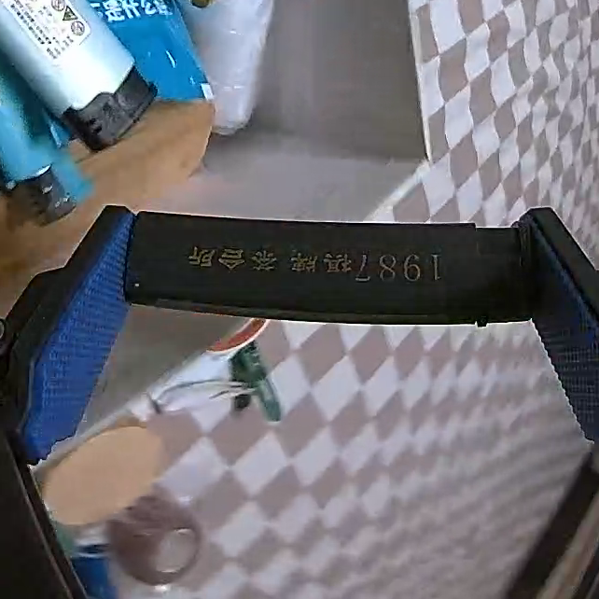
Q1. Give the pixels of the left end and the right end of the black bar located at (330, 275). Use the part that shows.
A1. (127, 255) and (533, 277)

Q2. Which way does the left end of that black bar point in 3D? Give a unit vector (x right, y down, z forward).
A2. (-1.00, -0.07, 0.06)

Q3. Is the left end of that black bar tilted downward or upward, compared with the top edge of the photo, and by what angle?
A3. 3° upward

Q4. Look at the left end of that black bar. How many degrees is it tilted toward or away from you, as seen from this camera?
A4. 1° away from me

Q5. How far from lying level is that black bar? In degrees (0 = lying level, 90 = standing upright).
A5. 50°

